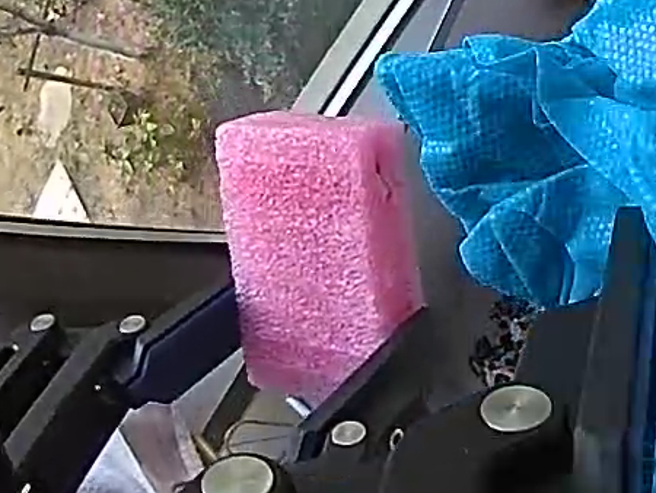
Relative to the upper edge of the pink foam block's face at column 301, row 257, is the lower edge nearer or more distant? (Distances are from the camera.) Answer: More distant.
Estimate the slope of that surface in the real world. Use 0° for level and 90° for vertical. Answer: 14 degrees.
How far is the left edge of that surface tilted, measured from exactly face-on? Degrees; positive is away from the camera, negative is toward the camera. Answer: 42
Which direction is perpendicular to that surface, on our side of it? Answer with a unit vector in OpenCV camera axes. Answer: [-0.62, 0.26, -0.74]
